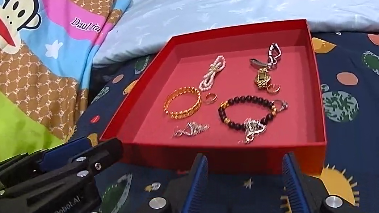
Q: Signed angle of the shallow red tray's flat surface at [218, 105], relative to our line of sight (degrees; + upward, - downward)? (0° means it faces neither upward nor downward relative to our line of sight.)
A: 47
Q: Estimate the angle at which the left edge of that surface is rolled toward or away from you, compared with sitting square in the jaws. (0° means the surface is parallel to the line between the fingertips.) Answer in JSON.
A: {"direction": "away", "degrees": 12}
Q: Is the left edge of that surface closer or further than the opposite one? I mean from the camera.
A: further
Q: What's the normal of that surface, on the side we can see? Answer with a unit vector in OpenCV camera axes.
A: (-0.36, -0.70, -0.62)
